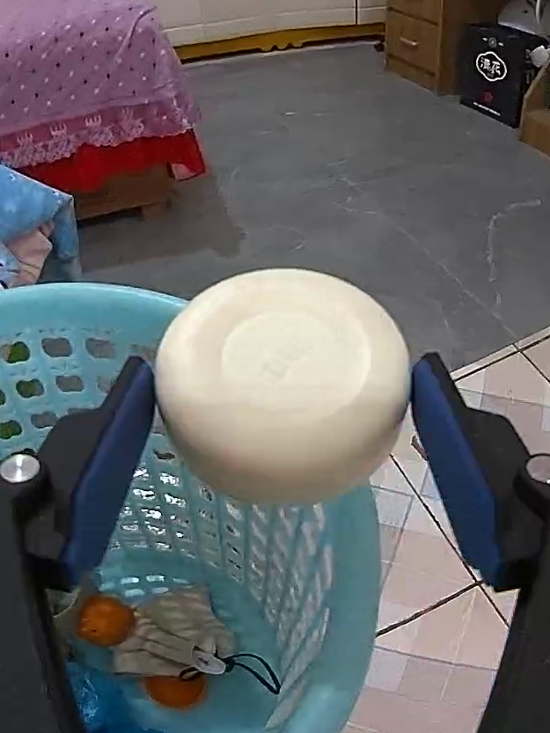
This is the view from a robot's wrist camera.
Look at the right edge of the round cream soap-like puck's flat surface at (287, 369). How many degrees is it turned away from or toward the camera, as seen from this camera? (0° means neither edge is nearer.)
0°
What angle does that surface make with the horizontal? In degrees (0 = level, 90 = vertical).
11°
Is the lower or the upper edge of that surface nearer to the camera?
the lower edge
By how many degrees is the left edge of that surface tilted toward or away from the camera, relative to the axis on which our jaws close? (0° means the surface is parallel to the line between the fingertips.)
1° away from the camera
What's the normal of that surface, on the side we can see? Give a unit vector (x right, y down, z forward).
x=-0.02, y=-0.52, z=-0.85
